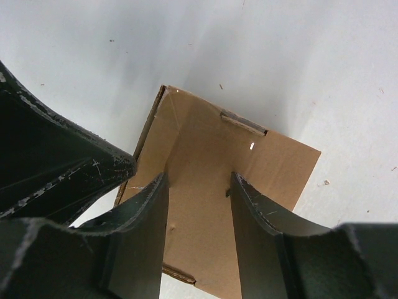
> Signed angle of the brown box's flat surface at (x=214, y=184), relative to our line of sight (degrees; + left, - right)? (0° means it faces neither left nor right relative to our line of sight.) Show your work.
Normal (right, down, forward): (-0.07, 0.07, -1.00)
Result: 1
